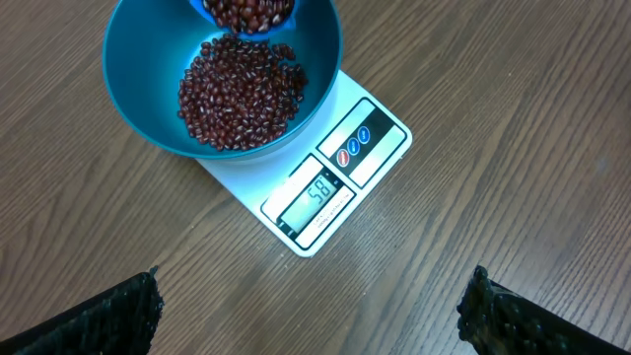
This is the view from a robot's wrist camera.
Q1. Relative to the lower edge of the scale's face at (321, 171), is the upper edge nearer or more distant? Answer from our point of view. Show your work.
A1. Normal (right, down, forward): x=0.04, y=-0.13, z=-0.99
Result: More distant.

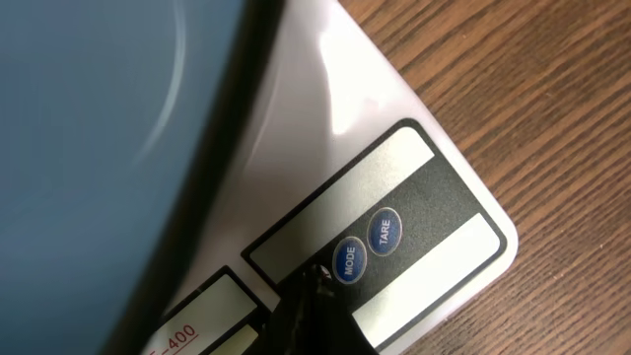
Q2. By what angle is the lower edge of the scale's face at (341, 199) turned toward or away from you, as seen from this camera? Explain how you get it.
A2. Normal (right, down, forward): x=0.03, y=0.12, z=-0.99
Result: Away from me by 11 deg.

